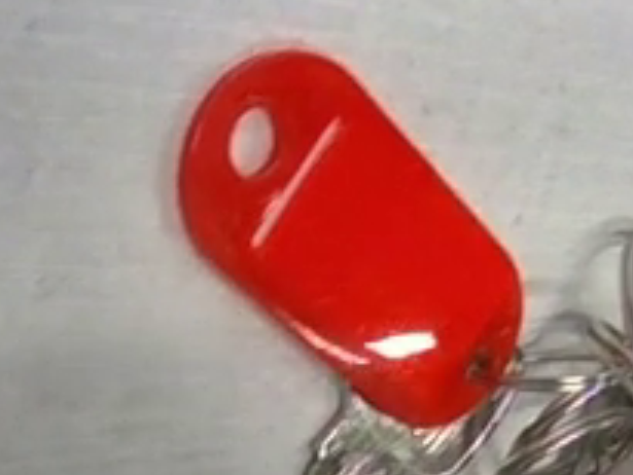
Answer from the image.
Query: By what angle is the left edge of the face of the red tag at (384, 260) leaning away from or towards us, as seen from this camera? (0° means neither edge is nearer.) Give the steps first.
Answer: Normal (right, down, forward): x=0.57, y=0.17, z=-0.80
Result: Towards us by 38 degrees.
